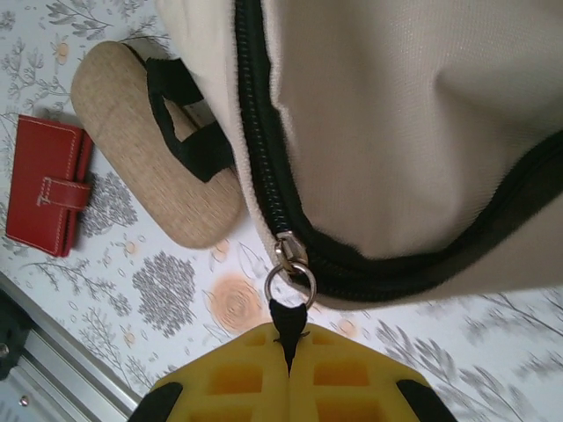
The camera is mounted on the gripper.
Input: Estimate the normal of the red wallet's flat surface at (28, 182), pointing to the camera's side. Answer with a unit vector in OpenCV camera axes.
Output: x=-0.33, y=0.03, z=-0.94
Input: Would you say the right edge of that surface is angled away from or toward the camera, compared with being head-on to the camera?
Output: toward
